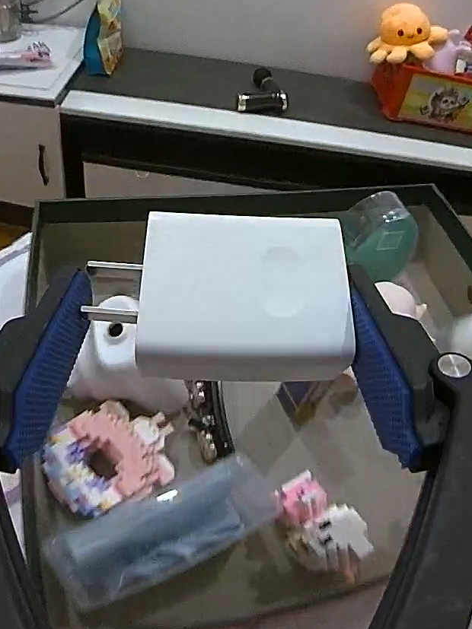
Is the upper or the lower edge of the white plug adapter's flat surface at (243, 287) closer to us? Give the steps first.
Normal (right, down, forward): (0.13, -0.34, -0.93)
Result: The lower edge.

